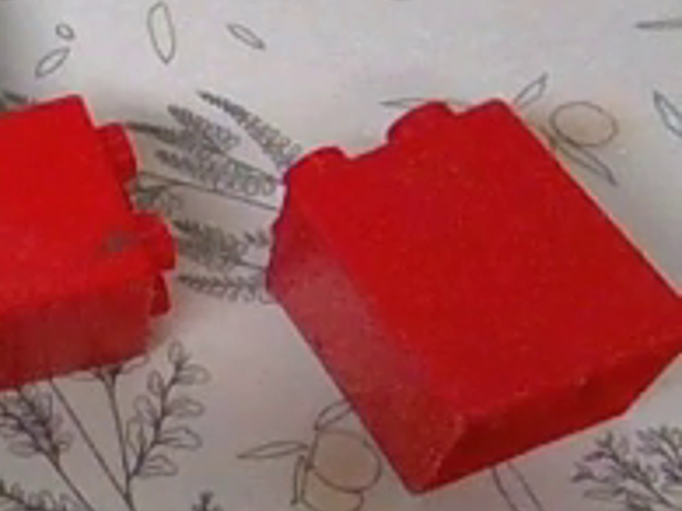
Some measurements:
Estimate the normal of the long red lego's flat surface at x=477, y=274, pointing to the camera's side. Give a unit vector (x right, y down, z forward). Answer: (0.12, -0.44, -0.89)
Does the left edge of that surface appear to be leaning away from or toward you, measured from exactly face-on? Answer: toward me
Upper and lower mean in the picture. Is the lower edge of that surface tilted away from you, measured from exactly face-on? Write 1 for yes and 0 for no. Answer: 0
